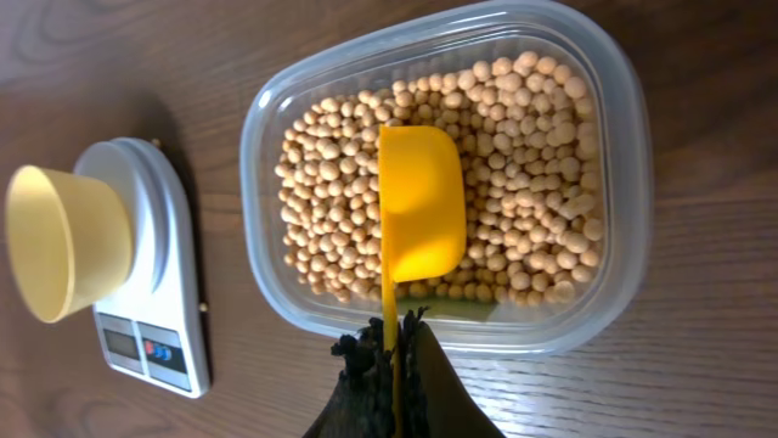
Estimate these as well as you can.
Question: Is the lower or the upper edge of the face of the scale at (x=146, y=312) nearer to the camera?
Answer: The upper edge

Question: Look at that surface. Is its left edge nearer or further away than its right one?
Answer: Further away

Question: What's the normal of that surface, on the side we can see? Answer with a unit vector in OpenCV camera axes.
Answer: [-0.49, 0.21, -0.84]

